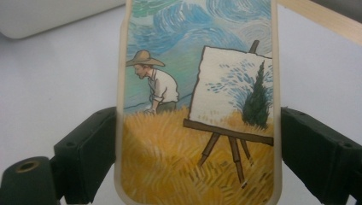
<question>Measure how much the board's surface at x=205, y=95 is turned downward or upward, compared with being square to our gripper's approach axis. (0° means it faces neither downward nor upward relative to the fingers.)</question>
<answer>Up by 24 deg</answer>
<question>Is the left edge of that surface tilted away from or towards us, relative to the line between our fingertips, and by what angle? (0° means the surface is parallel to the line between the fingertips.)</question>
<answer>0 deg</answer>
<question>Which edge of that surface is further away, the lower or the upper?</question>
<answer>Upper</answer>
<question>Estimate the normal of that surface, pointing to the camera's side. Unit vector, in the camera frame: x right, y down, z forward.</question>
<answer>(0.01, -0.10, -0.99)</answer>
